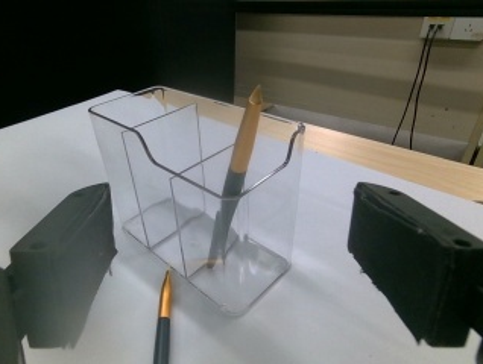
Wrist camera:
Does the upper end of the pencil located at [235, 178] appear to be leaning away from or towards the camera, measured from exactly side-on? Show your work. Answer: Ends: upper [260, 85]; lower [210, 268]
Axis, lower to upper (right, down, forward): (0.20, -0.67, -0.71)
Result: Towards.
